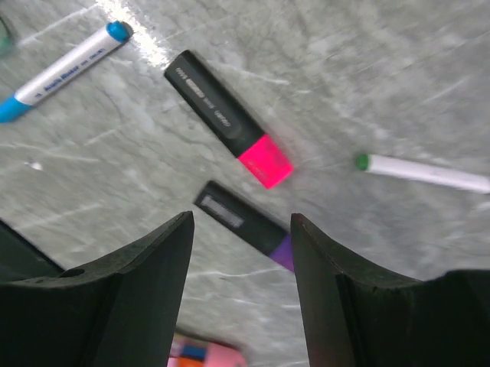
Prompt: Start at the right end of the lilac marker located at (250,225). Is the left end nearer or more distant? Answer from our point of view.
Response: Nearer.

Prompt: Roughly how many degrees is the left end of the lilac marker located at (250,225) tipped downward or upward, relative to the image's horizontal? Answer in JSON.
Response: {"direction": "up", "degrees": 36}

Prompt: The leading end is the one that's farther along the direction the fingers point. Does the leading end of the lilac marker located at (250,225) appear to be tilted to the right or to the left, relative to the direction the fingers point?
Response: Left.

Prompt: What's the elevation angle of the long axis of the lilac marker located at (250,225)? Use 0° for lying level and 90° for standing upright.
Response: 4°.

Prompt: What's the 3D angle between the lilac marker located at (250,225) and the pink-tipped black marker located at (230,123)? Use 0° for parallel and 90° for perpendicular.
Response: 12°.

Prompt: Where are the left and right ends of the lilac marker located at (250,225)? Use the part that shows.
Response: (201,190) and (300,261)

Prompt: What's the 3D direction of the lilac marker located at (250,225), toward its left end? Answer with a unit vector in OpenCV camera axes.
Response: x=-0.80, y=-0.59, z=-0.10

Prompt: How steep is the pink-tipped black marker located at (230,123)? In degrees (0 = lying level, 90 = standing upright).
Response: 2°.

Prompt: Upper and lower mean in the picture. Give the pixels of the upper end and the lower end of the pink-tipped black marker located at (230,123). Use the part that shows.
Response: (173,60) and (282,181)

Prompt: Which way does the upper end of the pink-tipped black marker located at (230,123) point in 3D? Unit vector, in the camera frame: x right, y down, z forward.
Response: x=-0.67, y=-0.72, z=-0.19

